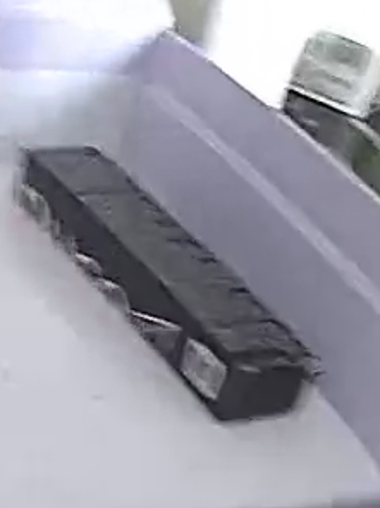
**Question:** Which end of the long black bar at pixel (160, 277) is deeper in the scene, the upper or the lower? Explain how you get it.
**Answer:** Ends: lower (286, 414); upper (29, 146)
Axis, upper to lower (right, down, forward): x=0.52, y=0.54, z=-0.65
Result: The upper end.

